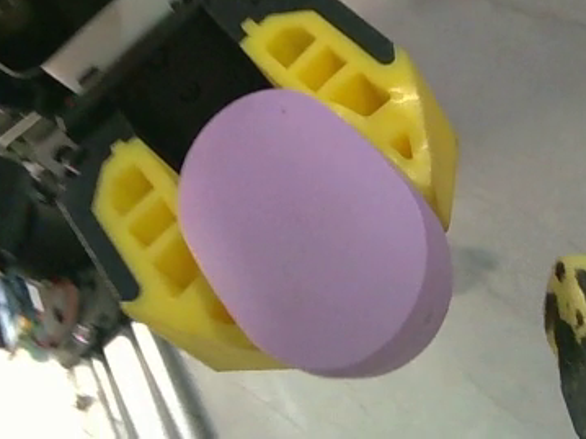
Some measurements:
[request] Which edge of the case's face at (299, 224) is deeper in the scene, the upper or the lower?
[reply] the upper edge
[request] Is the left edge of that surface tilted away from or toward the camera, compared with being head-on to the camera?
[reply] away from the camera
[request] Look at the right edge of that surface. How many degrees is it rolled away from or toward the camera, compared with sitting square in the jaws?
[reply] 30 degrees toward the camera
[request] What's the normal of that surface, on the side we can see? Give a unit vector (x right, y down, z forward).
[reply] x=-0.47, y=-0.29, z=-0.84
